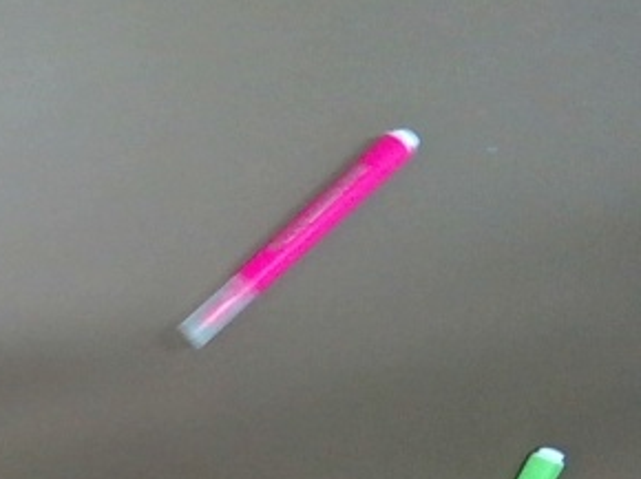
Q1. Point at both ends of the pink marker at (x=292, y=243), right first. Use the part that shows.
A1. (x=413, y=132) and (x=186, y=338)

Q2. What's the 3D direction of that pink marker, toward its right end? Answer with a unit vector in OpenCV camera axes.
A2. (0.70, -0.65, 0.29)

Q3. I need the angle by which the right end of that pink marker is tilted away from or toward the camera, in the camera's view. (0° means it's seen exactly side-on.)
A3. 16 degrees away

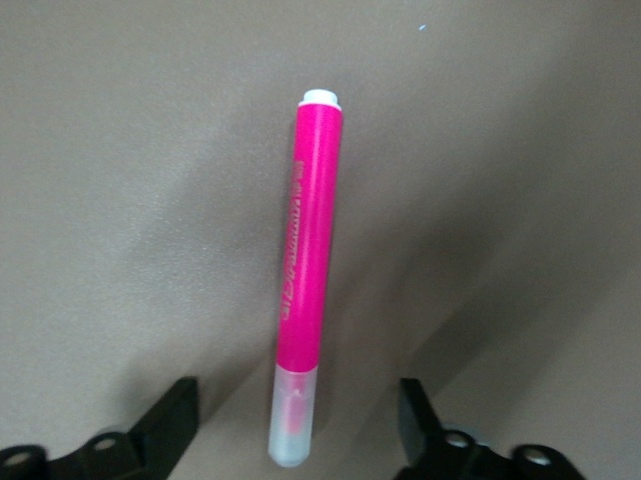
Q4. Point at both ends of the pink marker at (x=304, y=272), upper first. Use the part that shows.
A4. (x=322, y=90) and (x=286, y=466)

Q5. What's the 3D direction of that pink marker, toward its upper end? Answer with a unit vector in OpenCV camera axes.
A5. (0.10, -0.99, -0.10)

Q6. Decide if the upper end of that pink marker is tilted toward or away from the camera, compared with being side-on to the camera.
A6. Toward

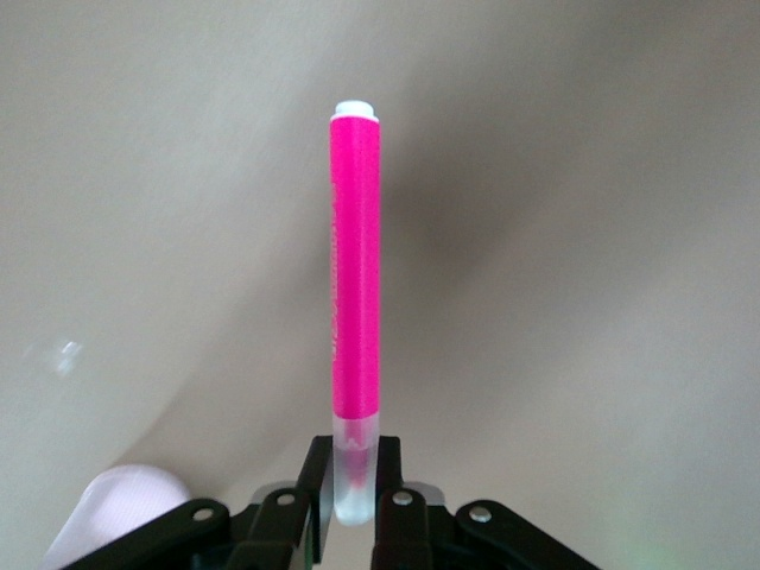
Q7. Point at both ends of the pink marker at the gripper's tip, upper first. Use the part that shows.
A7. (x=355, y=101) and (x=354, y=524)

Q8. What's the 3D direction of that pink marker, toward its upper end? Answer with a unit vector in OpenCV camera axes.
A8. (0.02, -0.96, -0.29)

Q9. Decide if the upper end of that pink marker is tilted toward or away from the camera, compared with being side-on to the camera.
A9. Toward

